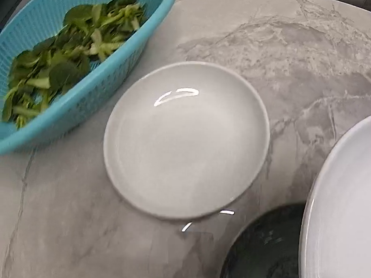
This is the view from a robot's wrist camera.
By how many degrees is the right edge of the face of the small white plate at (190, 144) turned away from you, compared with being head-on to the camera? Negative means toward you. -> 0
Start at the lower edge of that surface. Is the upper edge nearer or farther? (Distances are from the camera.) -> farther
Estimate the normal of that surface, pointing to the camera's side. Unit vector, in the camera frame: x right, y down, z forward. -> x=-0.01, y=-0.38, z=-0.93
